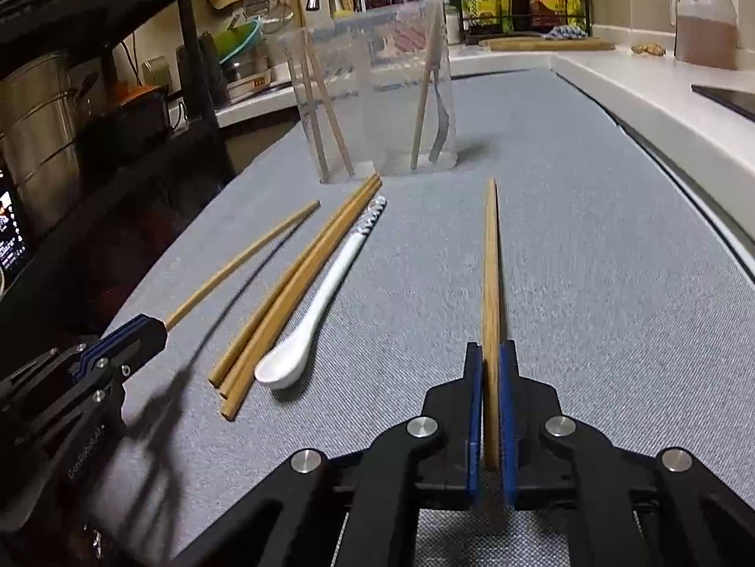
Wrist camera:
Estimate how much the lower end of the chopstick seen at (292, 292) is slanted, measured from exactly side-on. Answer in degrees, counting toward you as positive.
42
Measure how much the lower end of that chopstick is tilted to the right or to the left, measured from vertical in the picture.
To the left by 34 deg.
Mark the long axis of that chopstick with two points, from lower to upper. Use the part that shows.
(220, 415) and (378, 177)
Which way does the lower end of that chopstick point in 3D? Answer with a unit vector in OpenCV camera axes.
(-0.32, 0.64, -0.69)
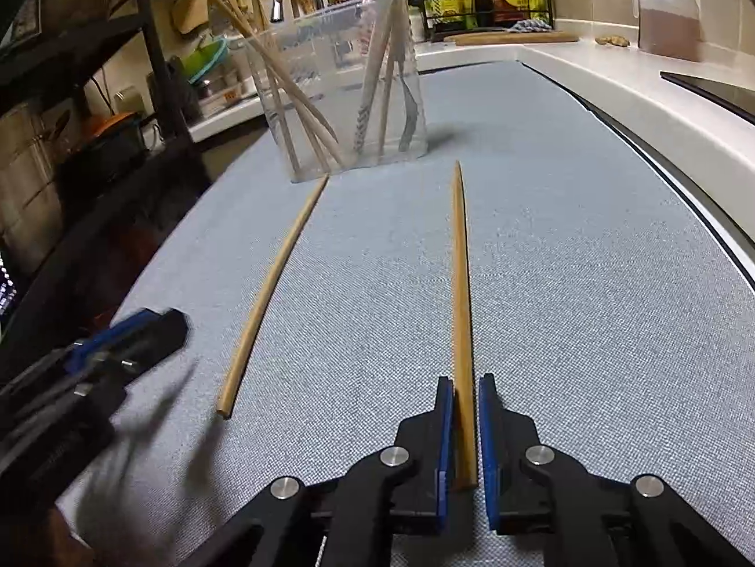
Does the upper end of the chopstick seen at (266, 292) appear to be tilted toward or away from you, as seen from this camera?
Away from me.
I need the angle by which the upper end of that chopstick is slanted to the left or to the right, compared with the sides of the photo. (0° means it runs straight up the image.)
To the right by 24 deg.
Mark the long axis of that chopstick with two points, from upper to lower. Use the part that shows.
(327, 174) and (221, 417)
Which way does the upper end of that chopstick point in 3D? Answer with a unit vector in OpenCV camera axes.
(0.10, -0.66, 0.74)
